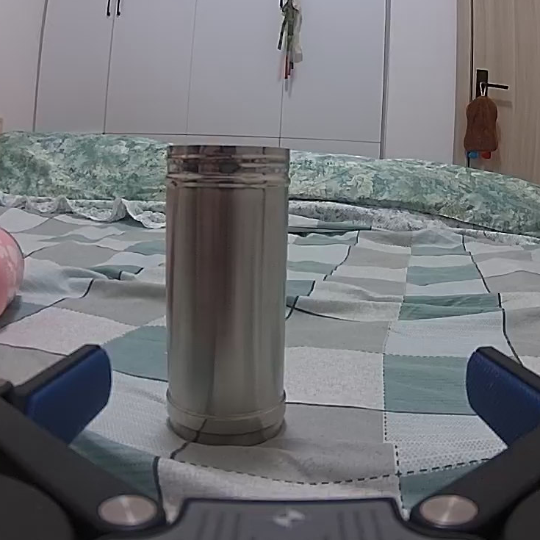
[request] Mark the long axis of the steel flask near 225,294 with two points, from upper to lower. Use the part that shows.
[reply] 231,144 and 223,444
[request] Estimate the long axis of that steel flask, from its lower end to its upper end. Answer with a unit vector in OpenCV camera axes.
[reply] x=0.04, y=-0.99, z=-0.14
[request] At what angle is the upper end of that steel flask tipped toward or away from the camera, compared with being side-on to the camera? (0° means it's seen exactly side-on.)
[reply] Toward by 12 deg
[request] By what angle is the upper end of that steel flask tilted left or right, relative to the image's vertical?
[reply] Right by 2 deg
